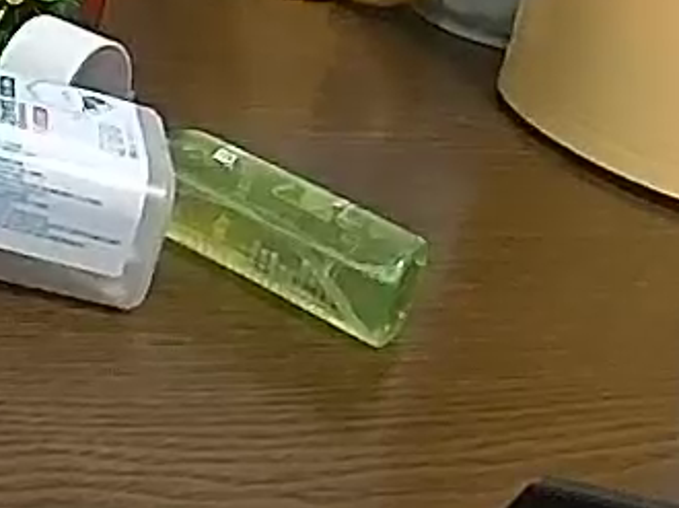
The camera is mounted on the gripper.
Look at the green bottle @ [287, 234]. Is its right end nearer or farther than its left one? nearer
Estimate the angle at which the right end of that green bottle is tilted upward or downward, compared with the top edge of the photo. down by 28 degrees
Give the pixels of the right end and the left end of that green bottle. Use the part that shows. [416, 303] and [156, 167]
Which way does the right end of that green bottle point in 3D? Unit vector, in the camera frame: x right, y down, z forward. x=0.87, y=0.42, z=-0.25
